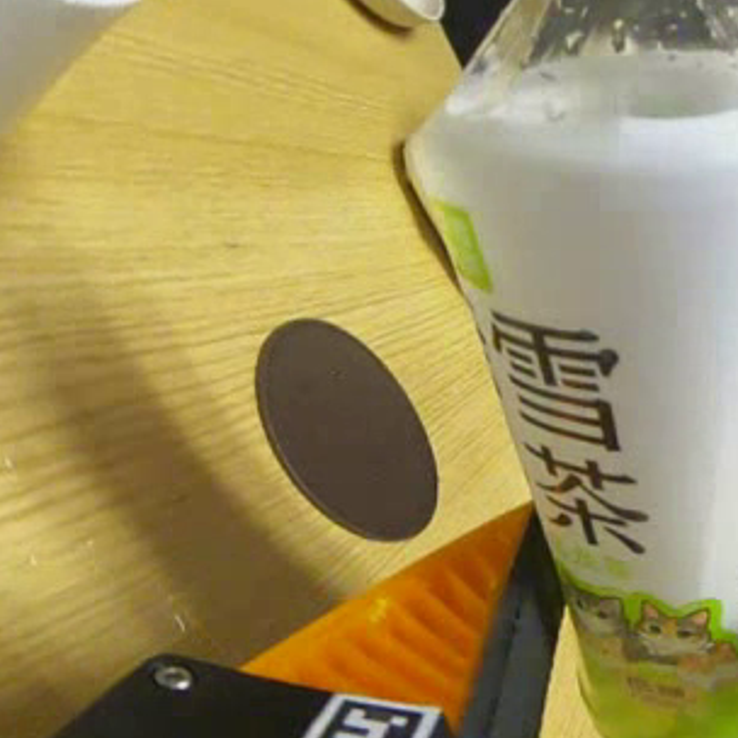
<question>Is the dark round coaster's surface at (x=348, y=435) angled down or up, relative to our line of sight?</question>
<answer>up</answer>
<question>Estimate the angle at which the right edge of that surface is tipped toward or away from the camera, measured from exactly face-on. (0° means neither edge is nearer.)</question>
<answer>away from the camera by 43°</answer>
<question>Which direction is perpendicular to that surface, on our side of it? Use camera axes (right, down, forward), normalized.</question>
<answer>[0.66, -0.41, -0.62]</answer>
